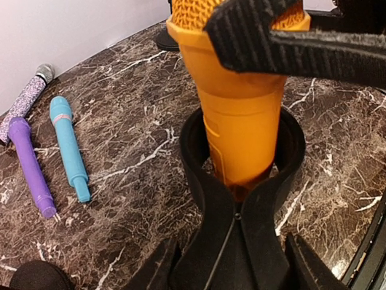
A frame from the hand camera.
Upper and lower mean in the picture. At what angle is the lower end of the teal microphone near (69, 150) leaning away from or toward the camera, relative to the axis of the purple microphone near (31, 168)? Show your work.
Ends: lower (86, 202); upper (57, 96)
Axis, upper to lower (right, down, forward): [0.51, 0.71, -0.49]
Other ends: lower (51, 217); upper (16, 117)
Other axis, upper to lower: [0.65, 0.62, -0.45]
Result: away by 2 deg
